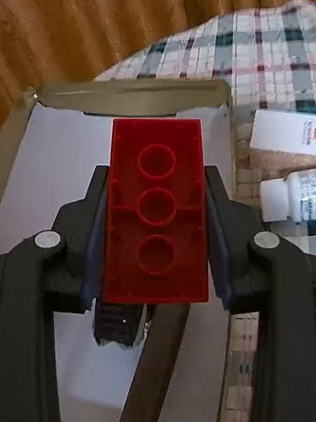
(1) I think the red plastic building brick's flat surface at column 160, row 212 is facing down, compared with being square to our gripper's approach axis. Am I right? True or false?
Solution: false
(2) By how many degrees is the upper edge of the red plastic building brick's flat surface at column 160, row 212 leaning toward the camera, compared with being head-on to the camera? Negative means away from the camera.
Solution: -9
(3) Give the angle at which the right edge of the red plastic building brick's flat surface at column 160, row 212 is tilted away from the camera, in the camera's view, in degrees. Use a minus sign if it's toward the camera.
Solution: -1
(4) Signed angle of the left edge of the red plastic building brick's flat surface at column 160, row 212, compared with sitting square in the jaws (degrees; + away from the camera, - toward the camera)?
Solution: 2
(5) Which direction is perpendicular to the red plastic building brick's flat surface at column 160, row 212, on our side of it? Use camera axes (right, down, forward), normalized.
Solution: (-0.02, -0.16, -0.99)
